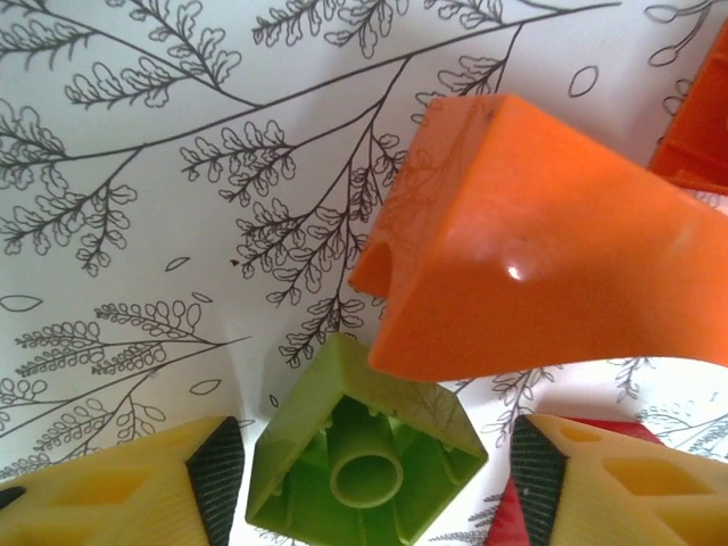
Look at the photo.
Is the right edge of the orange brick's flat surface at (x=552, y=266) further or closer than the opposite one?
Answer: Further.
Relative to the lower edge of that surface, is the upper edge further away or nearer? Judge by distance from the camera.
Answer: Nearer.
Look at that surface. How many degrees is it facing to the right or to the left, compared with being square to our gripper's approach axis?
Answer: 8 deg to the right.
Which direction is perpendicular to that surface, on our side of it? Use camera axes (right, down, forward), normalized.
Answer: [0.12, 0.34, -0.93]
